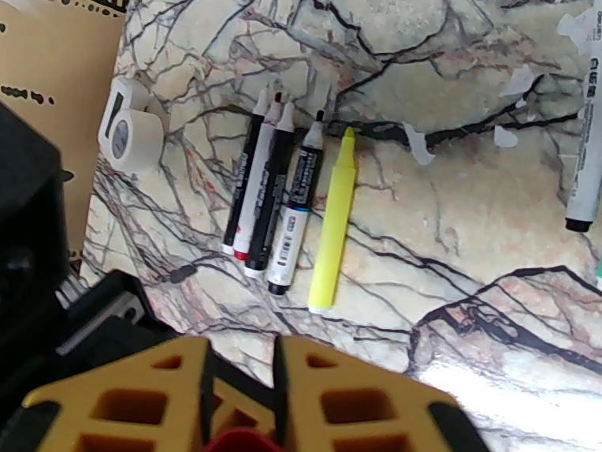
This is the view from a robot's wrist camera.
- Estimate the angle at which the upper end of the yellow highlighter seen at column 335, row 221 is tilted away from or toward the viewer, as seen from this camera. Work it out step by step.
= Ends: upper column 351, row 128; lower column 317, row 312
Axis, lower to upper (right, down, forward): x=0.17, y=-0.98, z=-0.12
Result: toward by 6 degrees
